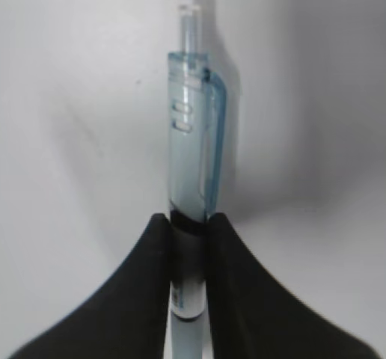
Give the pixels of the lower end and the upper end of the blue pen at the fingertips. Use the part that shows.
(190,319) and (196,5)
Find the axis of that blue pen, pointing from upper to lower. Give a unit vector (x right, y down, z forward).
[-0.02, 0.96, 0.29]
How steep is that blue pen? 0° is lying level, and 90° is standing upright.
13°
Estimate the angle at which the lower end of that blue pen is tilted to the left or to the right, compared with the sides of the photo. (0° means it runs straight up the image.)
left by 1°
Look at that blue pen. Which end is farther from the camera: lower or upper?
lower
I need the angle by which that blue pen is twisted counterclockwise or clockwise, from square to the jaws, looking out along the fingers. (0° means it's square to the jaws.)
CW by 1°
